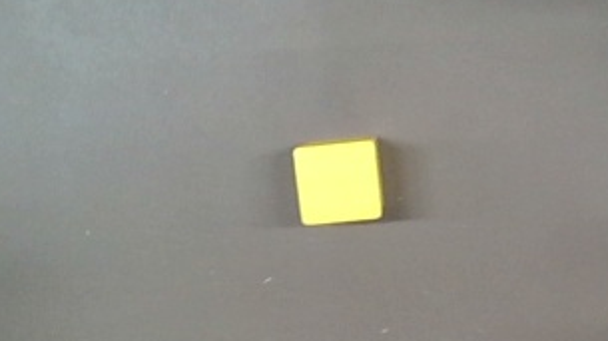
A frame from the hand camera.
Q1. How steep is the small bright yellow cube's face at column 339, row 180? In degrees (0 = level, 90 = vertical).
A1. 1°

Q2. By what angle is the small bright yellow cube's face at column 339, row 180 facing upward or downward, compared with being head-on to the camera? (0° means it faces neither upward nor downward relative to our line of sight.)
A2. down by 6°

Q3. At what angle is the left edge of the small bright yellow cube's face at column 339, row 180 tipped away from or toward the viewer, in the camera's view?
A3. away by 6°

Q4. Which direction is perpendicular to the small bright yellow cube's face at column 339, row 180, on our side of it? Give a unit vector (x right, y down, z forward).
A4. x=-0.16, y=0.09, z=-0.98

